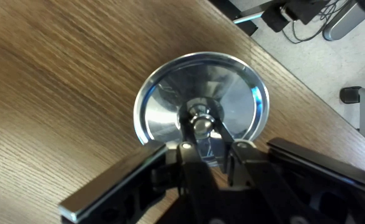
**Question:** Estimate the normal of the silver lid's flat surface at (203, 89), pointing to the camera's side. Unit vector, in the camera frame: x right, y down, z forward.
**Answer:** (0.05, 0.37, -0.93)

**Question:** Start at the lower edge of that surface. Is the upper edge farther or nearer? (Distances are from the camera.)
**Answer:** nearer

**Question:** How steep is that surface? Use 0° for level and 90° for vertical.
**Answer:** 4 degrees

